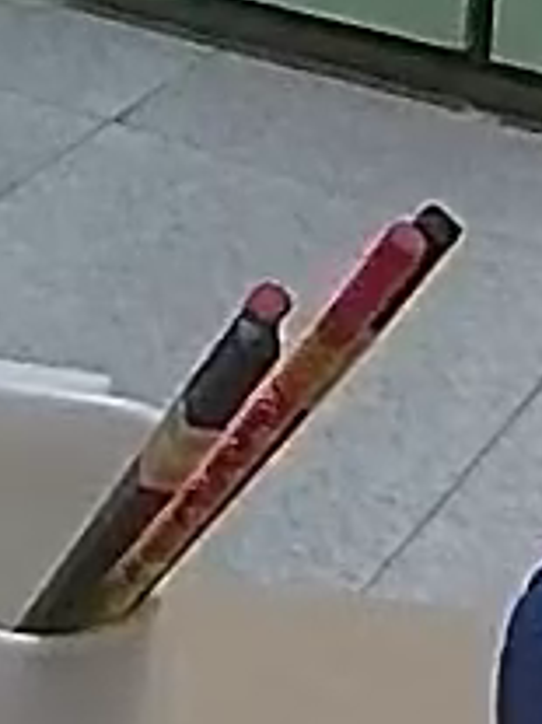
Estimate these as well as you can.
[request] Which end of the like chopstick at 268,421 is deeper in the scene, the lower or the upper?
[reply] Lower
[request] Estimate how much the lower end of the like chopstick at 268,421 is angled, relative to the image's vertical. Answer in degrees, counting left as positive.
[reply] 40
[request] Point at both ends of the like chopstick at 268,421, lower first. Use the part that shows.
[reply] 88,630 and 441,207
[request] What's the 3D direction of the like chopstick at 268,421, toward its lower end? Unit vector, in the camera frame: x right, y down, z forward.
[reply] (-0.48, 0.59, 0.65)
